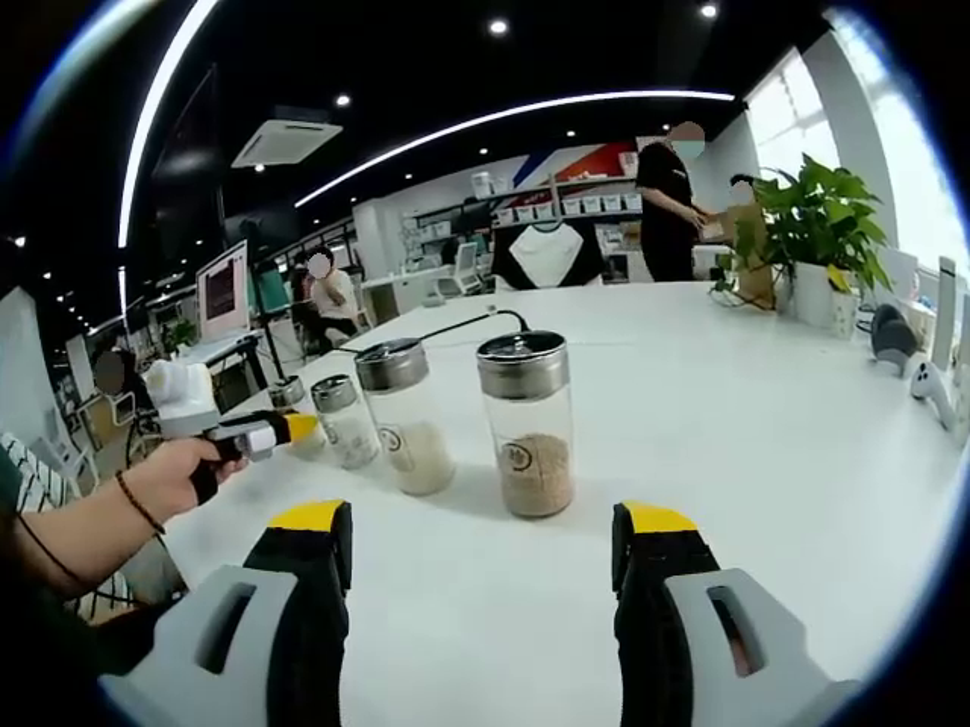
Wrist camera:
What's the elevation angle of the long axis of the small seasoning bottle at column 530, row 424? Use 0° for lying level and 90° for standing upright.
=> 88 deg.
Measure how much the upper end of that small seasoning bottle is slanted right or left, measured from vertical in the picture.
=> 5 deg left.
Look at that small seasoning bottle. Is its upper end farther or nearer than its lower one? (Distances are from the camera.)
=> Nearer.
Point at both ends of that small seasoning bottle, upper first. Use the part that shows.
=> column 520, row 332 and column 538, row 516
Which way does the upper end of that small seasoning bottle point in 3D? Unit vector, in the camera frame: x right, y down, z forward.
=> [-0.15, -0.93, -0.33]
